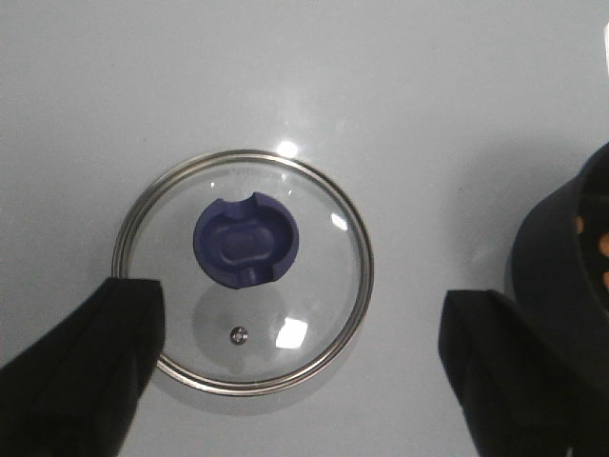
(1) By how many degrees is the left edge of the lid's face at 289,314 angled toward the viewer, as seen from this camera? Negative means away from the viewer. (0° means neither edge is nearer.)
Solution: 3
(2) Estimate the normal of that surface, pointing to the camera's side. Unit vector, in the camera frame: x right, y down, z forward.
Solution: x=0.09, y=-0.31, z=-0.95
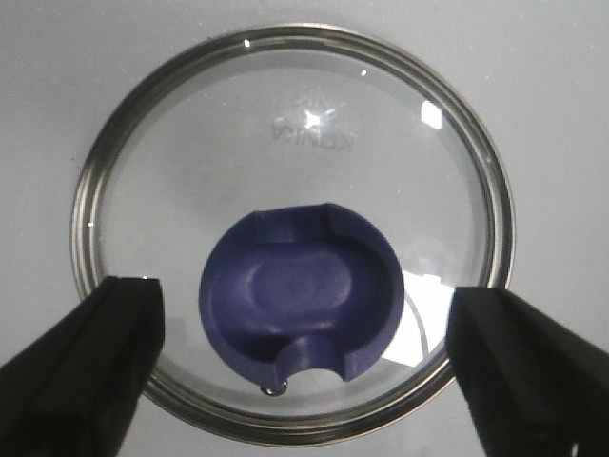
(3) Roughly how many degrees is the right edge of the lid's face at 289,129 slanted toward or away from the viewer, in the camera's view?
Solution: 0°
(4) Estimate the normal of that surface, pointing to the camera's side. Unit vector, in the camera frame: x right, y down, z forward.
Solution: x=0.03, y=0.25, z=-0.97
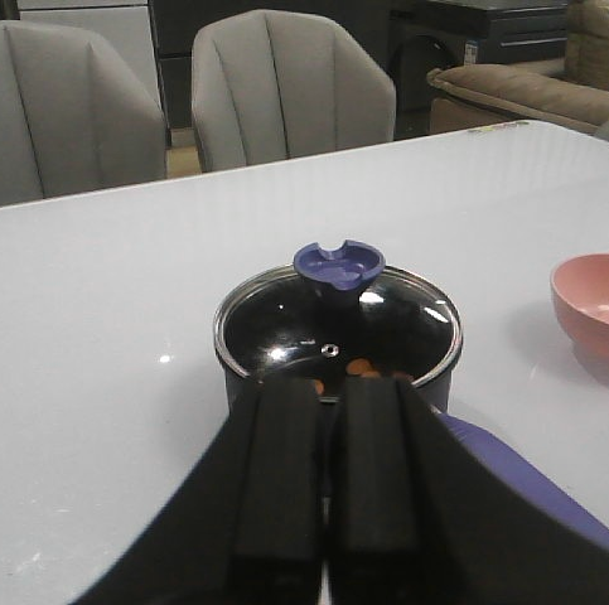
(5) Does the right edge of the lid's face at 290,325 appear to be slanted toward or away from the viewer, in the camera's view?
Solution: toward
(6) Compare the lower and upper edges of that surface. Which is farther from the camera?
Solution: upper
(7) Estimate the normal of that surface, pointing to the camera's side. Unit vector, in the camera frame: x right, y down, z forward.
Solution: x=-0.08, y=-0.82, z=-0.57
